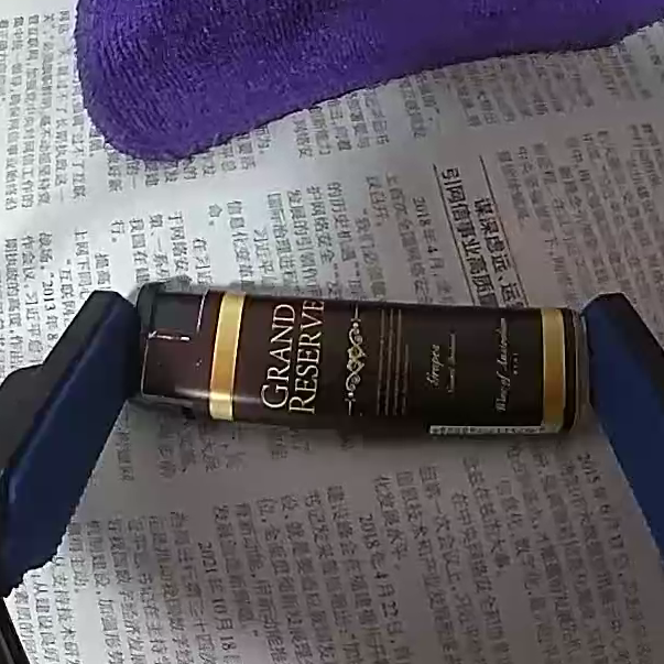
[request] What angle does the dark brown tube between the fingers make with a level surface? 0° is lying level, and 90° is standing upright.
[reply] 1°
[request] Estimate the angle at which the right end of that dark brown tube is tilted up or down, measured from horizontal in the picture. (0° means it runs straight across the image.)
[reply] down by 5°
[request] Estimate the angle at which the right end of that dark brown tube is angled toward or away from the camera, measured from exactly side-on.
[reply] 0°
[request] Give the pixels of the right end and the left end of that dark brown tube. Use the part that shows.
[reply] 584,379 and 132,337
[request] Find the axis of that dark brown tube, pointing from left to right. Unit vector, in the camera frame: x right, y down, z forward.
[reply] [0.99, 0.10, -0.05]
